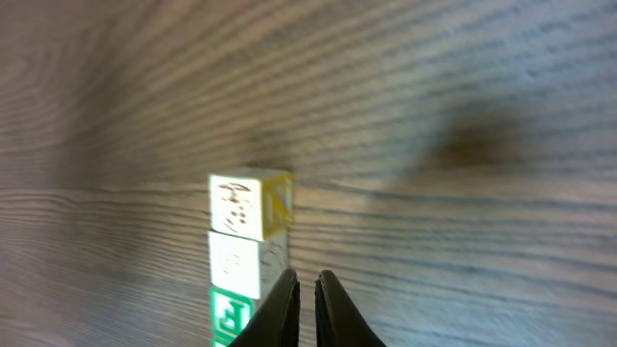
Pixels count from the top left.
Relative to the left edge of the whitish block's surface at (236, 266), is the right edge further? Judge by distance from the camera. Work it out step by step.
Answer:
Normal (right, down, forward): [-0.44, 0.16, -0.88]
Result: no
